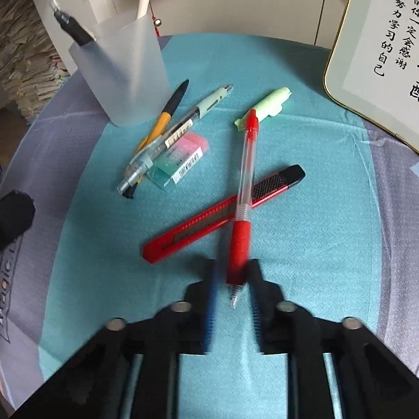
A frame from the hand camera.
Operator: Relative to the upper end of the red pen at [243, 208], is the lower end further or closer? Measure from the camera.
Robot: closer
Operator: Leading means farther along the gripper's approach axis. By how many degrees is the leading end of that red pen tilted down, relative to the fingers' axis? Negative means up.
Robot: -54
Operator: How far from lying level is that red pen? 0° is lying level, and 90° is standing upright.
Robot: 0°
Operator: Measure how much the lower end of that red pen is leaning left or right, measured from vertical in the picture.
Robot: left by 6°
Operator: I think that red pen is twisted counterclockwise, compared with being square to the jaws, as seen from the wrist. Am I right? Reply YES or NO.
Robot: NO
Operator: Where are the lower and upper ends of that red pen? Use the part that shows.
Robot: [232, 307] and [253, 108]
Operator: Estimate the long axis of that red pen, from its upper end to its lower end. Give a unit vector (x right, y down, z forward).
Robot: [-0.16, 0.92, -0.35]
